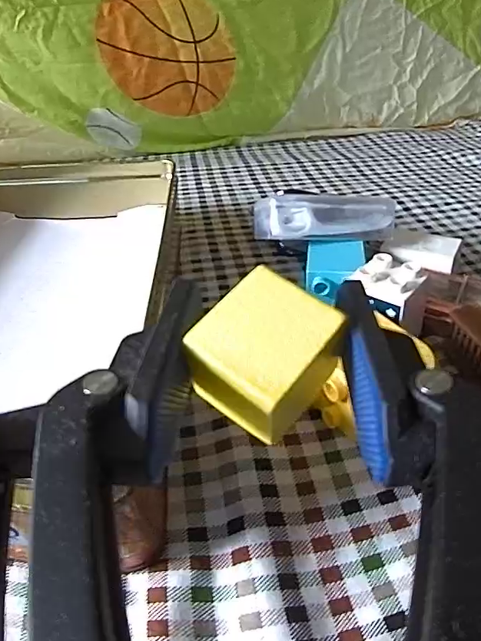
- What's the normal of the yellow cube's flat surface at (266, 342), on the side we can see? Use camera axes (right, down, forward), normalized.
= [-0.06, -0.50, -0.86]
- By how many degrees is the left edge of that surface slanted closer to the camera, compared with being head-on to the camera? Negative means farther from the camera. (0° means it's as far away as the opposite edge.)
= -1
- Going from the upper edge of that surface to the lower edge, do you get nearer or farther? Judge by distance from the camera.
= Nearer.
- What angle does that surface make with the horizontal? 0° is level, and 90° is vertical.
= 24°.
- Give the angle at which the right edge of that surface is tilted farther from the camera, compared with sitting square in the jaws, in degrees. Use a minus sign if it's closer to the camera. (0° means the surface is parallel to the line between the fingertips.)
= -2
